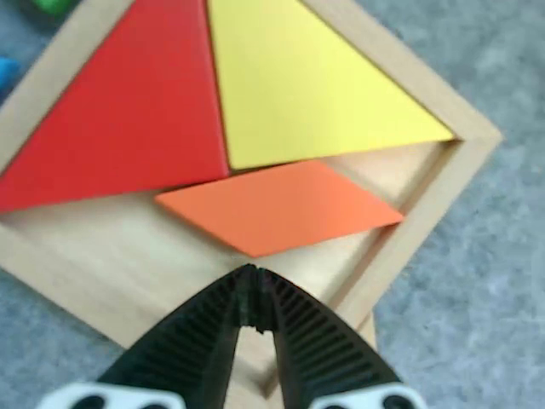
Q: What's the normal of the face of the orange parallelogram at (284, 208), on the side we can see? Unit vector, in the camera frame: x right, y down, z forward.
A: [0.13, 0.06, -0.99]
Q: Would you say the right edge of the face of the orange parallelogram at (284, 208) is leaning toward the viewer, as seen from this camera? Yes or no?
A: no
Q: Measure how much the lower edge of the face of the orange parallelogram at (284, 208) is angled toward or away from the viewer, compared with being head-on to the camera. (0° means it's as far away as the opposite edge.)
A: away from the viewer by 4°
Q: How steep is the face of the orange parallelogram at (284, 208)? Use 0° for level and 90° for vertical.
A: 2°
